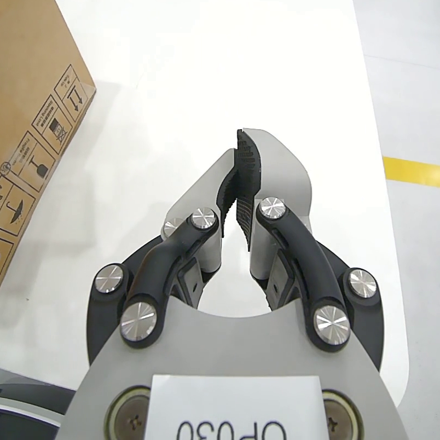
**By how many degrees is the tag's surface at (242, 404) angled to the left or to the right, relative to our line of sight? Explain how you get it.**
Normal (right, down, forward): (-0.06, -0.65, -0.76)
Result: 0 degrees

